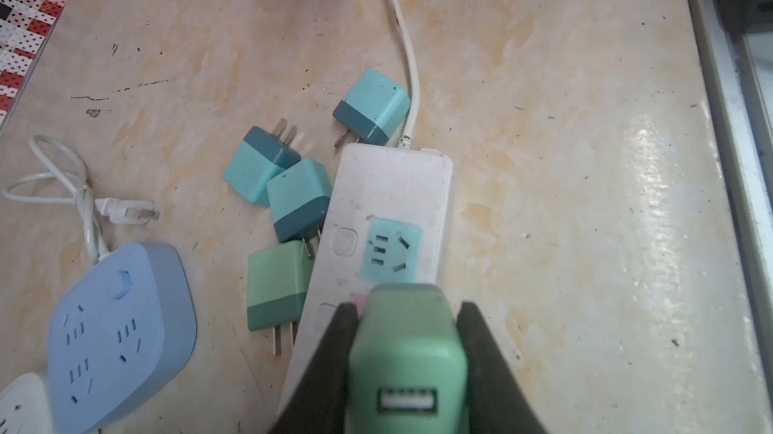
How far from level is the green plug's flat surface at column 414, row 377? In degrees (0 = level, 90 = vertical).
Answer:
25°
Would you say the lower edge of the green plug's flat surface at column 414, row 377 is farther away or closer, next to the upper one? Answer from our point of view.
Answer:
farther away
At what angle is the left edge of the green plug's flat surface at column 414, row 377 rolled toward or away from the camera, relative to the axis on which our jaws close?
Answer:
1° toward
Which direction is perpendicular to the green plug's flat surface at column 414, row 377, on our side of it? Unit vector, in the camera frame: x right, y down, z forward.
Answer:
(-0.03, 0.19, -0.98)
